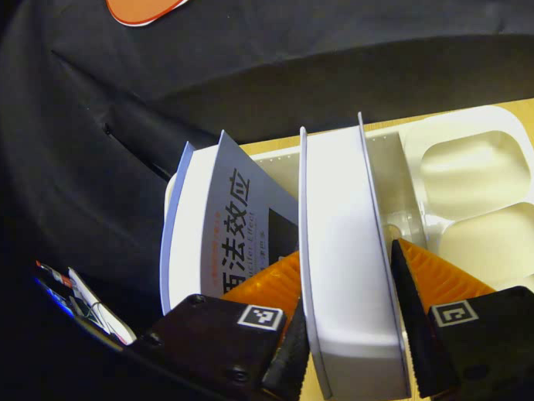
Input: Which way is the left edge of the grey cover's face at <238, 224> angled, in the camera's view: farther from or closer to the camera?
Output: Closer
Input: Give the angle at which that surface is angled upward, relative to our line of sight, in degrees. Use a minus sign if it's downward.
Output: 7
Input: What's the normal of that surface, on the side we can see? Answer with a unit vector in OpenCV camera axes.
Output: x=0.86, y=-0.13, z=-0.50
